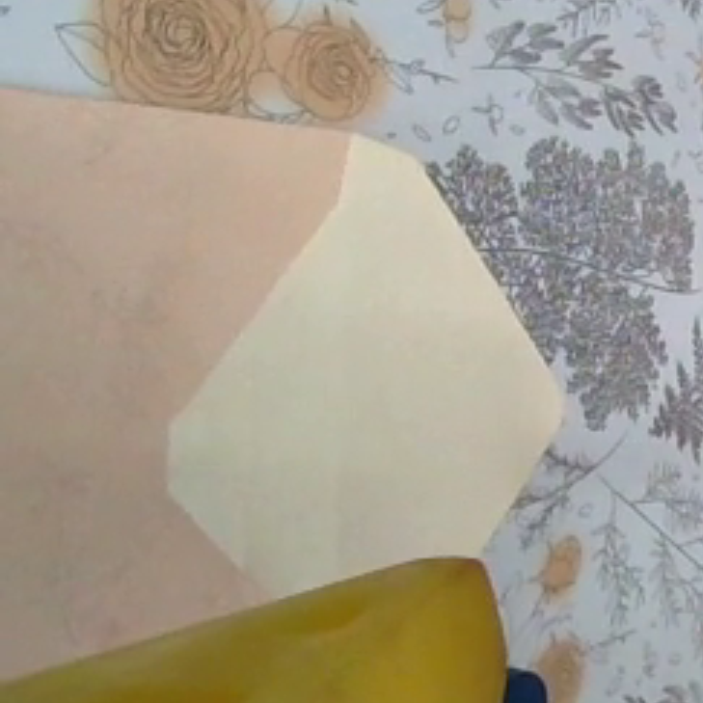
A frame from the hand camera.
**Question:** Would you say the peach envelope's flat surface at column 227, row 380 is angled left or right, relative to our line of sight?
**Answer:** right

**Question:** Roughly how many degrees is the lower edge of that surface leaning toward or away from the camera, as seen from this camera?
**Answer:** 5° away from the camera

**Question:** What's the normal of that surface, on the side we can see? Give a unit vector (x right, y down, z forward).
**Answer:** (0.67, 0.05, -0.74)

